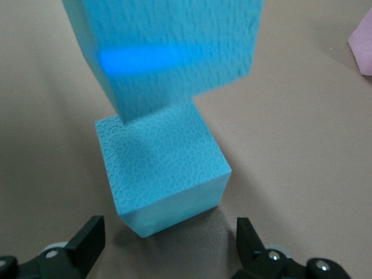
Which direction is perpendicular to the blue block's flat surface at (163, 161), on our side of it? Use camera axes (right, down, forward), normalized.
x=0.02, y=-0.52, z=-0.86
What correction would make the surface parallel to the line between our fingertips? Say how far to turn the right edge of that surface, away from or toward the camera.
turn it 1 degree toward the camera
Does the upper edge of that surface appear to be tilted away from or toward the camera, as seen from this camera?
away from the camera
